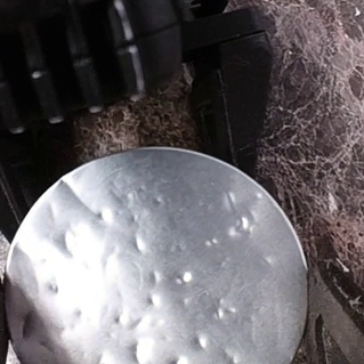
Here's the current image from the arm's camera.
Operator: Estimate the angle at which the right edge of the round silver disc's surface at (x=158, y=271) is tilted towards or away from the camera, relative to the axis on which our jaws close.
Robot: Away from the camera by 1 deg
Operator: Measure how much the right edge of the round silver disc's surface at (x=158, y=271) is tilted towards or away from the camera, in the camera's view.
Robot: Away from the camera by 1 deg
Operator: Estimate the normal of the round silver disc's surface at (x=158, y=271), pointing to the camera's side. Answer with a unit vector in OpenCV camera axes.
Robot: x=0.08, y=-0.24, z=-0.97
